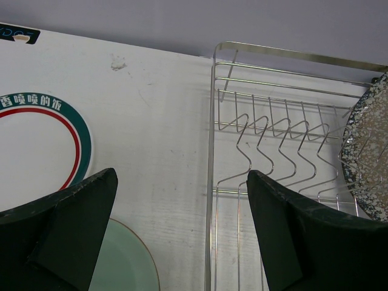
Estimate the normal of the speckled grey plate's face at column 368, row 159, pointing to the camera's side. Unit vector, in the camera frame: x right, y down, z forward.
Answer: x=-0.82, y=-0.27, z=-0.50
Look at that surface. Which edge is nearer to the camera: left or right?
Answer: right
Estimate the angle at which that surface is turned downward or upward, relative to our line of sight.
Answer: 14° up
